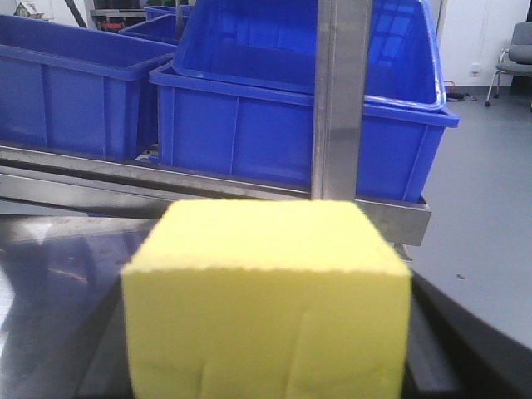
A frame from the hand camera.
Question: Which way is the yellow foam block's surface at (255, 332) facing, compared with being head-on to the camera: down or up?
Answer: down

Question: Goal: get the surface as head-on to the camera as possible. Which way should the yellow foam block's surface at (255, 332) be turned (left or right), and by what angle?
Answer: 0 degrees

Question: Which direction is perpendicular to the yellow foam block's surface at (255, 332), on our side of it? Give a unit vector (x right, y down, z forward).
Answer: (0.02, 0.35, -0.94)

